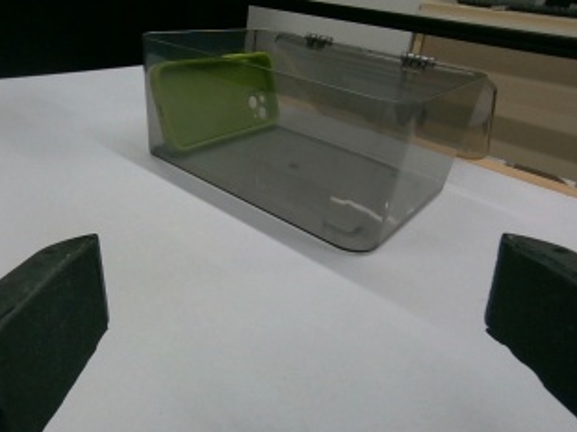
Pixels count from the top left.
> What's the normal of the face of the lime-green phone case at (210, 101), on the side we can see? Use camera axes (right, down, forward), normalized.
[-0.60, 0.35, -0.72]
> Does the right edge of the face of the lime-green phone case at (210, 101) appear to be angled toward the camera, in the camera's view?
yes
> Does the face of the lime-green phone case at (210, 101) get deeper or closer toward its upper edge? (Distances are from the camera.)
closer
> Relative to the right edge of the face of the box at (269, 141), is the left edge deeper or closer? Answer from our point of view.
deeper
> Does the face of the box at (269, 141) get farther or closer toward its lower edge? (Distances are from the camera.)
farther
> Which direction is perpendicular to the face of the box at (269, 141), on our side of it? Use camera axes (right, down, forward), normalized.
[-0.59, 0.35, -0.73]
